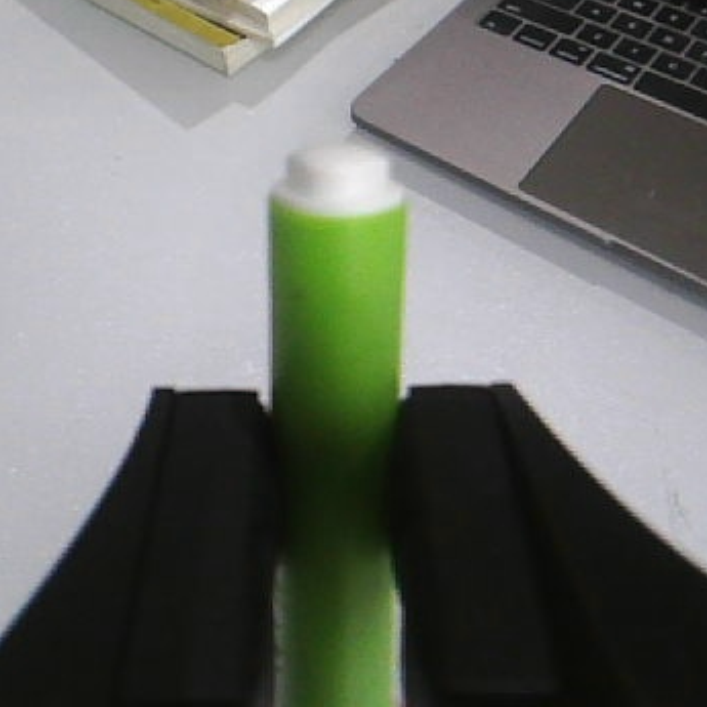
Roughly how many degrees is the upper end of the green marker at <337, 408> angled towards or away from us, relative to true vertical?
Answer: 28° away from us
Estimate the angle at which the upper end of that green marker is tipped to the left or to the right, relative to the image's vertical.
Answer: 1° to the left
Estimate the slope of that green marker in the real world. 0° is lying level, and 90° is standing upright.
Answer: 62°
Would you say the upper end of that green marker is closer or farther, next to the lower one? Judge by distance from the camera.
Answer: closer
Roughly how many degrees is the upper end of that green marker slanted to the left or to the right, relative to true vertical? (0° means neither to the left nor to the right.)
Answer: 4° to the left
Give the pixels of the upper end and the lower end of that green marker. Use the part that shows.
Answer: <331, 146> and <343, 706>
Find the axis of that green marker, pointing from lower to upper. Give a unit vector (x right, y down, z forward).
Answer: x=-0.01, y=-0.89, z=-0.46
